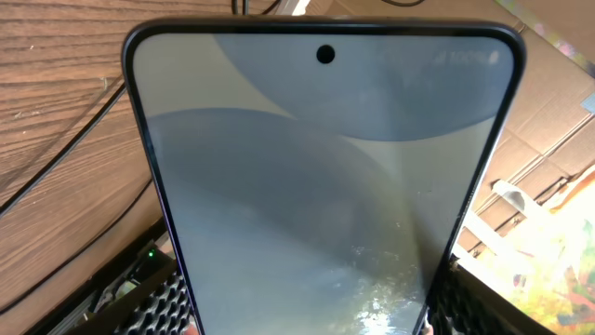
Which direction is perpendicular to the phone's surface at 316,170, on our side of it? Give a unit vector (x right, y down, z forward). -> x=-0.01, y=0.48, z=-0.88
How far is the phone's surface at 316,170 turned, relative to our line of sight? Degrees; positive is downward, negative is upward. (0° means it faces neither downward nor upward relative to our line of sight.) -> 29
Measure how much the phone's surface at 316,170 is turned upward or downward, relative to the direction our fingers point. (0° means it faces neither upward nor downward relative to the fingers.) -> 3° down
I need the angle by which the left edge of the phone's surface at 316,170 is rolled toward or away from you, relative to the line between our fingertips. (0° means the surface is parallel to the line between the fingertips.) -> 0°
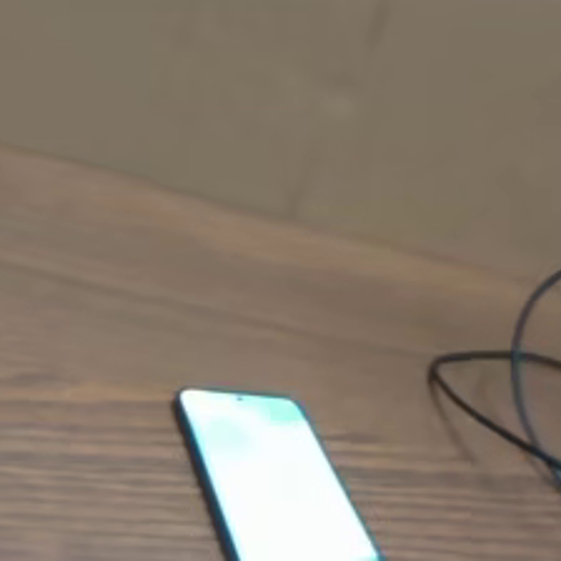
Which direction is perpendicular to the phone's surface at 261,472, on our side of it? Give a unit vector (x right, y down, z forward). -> x=0.38, y=-0.80, z=-0.46
